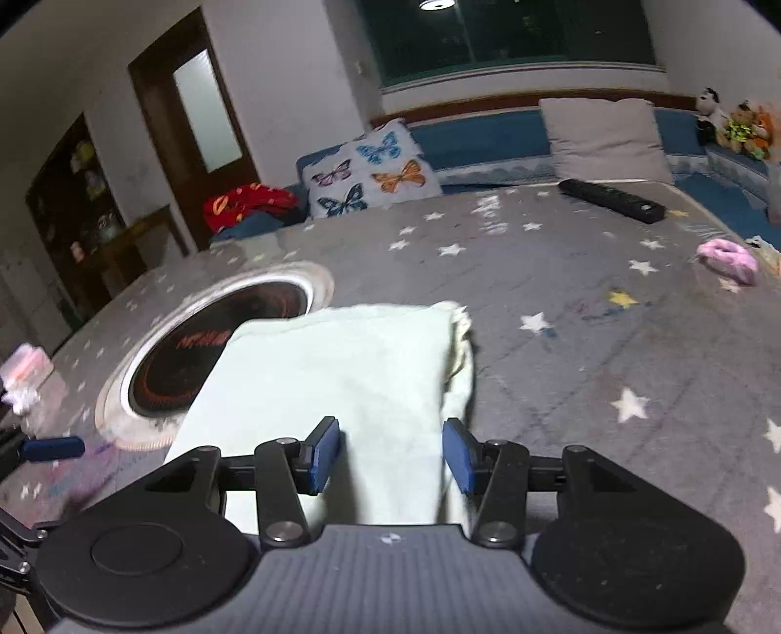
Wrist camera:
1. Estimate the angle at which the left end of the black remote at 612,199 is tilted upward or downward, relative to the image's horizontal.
18 degrees up
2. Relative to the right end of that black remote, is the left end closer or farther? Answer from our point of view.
farther
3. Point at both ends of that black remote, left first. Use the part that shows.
558,183 and 665,218
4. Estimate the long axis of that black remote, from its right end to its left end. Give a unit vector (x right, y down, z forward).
[-0.29, -0.45, 0.85]
